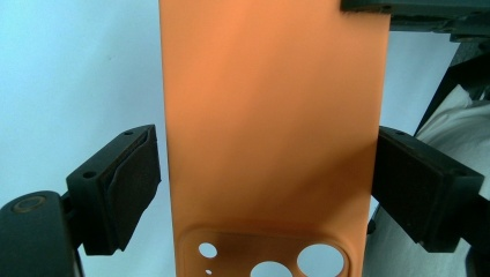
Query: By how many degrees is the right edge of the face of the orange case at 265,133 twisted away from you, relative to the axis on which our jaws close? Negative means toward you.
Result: -2
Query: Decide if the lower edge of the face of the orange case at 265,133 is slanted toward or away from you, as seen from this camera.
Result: Away
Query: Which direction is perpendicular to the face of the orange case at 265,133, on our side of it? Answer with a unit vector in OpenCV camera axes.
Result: (-0.04, 0.23, -0.97)
